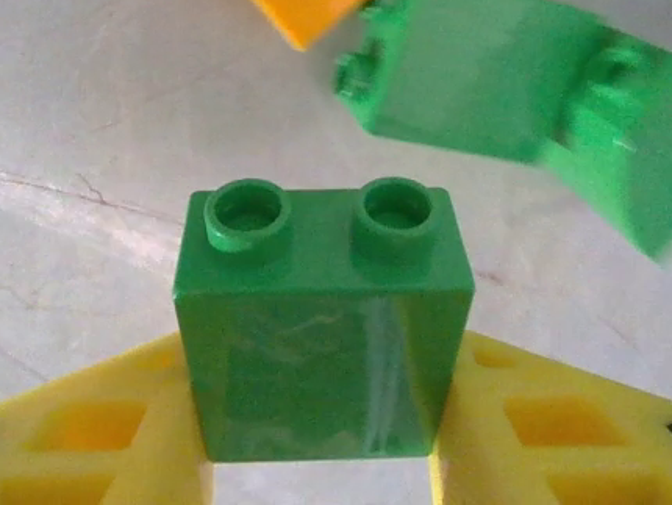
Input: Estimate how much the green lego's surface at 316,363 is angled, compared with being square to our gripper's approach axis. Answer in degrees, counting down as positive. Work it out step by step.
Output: Normal (right, down, forward): (0.05, 0.70, -0.71)
Fingers: (-0.03, -0.60, 0.80)
Result: 7
